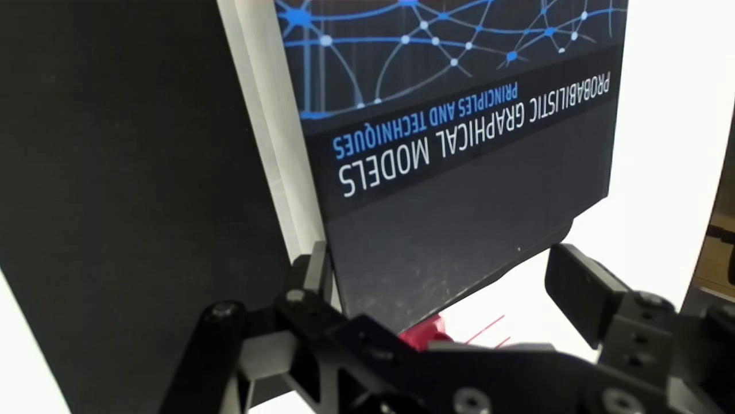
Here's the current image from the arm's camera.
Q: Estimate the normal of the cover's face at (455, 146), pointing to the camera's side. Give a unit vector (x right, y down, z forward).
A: (0.57, 0.25, -0.78)
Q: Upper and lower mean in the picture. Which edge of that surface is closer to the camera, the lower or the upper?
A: Upper.
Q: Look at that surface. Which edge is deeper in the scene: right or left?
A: Right.
